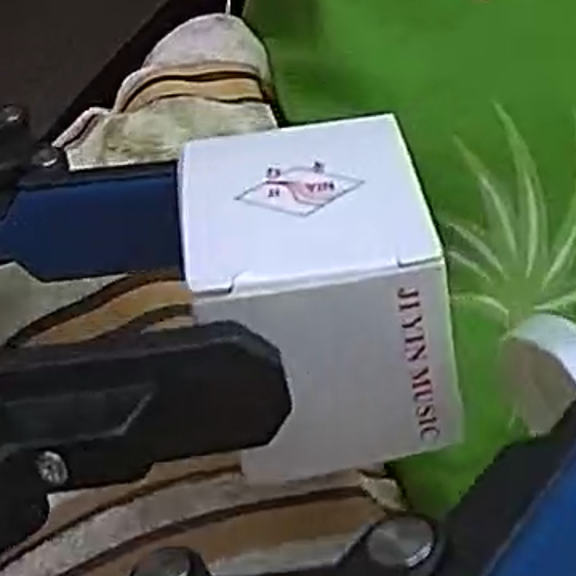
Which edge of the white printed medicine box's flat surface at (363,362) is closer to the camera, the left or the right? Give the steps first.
Normal (right, down, forward): [0.10, 0.57, -0.81]
Result: left
